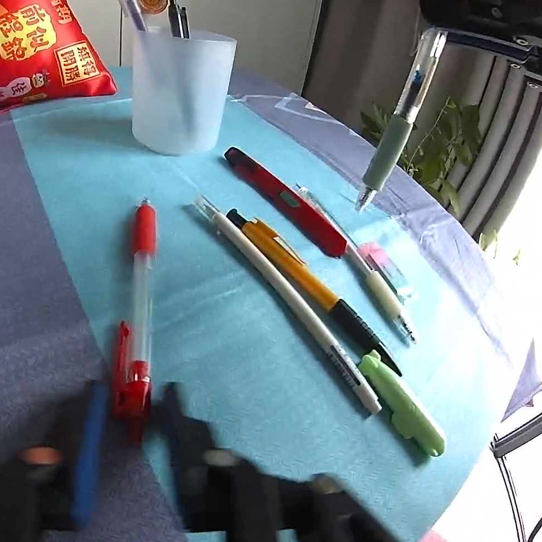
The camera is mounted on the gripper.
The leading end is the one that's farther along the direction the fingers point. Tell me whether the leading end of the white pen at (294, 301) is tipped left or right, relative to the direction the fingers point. left
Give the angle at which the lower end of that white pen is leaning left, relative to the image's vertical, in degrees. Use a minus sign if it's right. -40
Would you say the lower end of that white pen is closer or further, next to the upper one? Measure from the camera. closer
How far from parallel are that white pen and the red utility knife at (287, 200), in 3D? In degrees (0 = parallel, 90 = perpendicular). 1 deg
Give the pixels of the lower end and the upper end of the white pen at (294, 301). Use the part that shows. (378, 413) and (197, 197)
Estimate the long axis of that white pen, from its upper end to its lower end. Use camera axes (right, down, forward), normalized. x=0.63, y=0.69, z=-0.36
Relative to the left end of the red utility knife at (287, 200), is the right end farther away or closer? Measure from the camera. closer
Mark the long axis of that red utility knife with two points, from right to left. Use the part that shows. (343, 255) and (226, 151)
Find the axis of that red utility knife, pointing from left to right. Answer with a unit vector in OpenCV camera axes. x=0.62, y=0.69, z=-0.38
